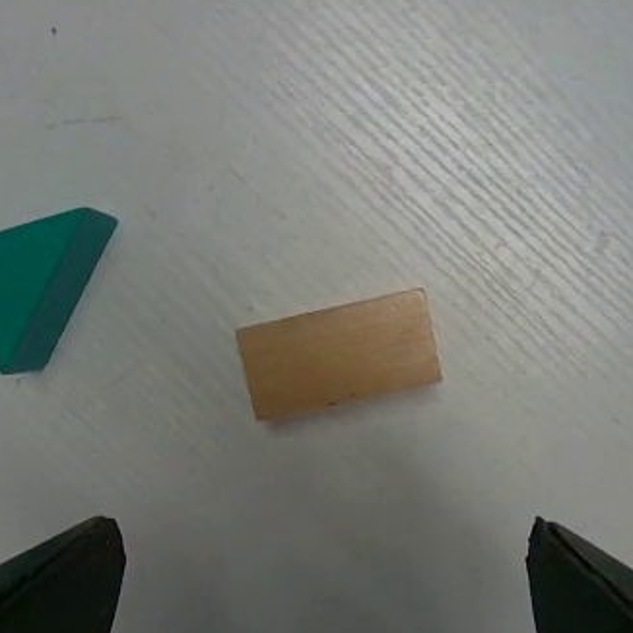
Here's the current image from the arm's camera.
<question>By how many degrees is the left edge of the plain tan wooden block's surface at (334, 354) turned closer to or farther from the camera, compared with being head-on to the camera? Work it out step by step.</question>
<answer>Normal (right, down, forward): x=-0.10, y=-0.02, z=-0.99
Result: Farther by 4°</answer>
